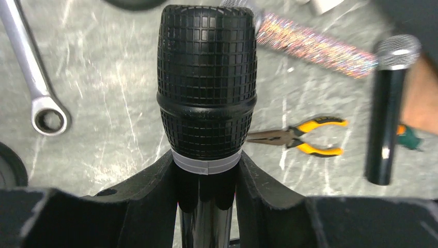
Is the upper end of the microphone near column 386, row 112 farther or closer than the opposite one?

Closer

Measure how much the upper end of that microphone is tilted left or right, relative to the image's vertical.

9° right

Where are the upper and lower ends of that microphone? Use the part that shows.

column 398, row 34 and column 375, row 184

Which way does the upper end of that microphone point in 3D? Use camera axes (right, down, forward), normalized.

[-0.04, -0.97, -0.24]

